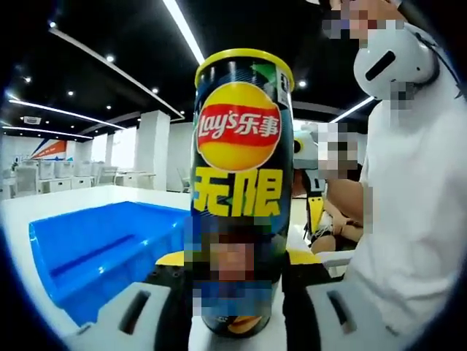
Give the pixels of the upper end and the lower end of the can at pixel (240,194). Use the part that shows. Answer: (242,49) and (236,337)
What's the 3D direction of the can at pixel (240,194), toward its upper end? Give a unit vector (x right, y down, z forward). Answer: x=0.02, y=-1.00, z=0.00
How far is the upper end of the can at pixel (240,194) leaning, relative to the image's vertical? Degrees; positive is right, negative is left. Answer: 1
